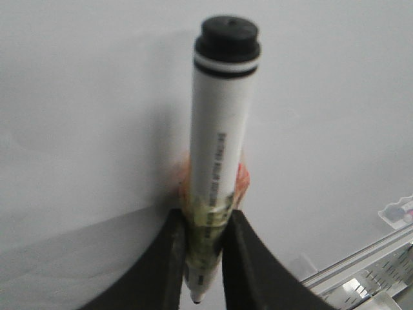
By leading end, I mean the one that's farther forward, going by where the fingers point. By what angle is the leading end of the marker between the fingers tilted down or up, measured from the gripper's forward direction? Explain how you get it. Ends: lower [197, 303]; upper [230, 16]
Axis, upper to lower (right, down, forward): [-0.08, 0.78, 0.62]
Fingers: [-0.01, -0.39, 0.92]
Result: down by 74°
